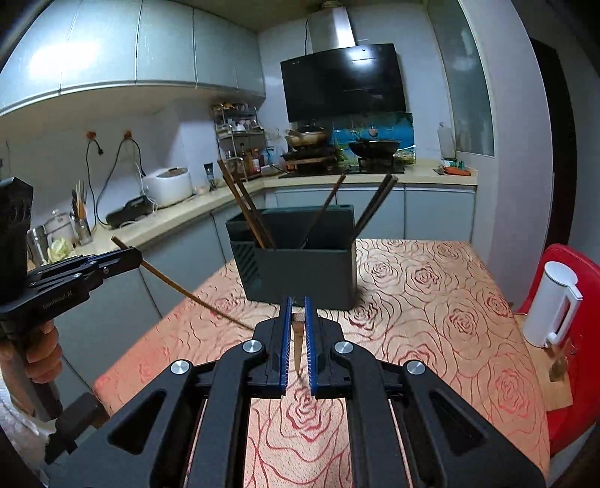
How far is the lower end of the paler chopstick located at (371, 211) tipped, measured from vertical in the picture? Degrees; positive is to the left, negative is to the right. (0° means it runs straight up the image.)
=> 36
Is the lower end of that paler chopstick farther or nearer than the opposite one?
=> Farther.
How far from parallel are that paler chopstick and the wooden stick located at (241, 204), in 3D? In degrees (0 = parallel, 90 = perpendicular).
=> 38°.
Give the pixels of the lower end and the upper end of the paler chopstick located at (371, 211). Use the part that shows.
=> (346, 245) and (396, 177)
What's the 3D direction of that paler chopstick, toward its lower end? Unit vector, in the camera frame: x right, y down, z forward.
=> (-0.36, 0.63, 0.69)
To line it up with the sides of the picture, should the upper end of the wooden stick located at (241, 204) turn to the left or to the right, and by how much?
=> Turn it right by 28°.
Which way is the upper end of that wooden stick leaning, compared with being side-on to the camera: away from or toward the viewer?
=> Toward.
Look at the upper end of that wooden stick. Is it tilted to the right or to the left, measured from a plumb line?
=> Left.
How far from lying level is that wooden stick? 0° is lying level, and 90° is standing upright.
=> 69°.
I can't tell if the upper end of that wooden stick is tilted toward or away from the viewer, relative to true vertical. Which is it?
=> Toward.
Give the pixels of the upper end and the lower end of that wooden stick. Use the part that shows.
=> (218, 159) and (265, 248)
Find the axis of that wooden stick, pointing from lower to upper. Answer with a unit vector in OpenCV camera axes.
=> (-0.29, -0.71, -0.64)
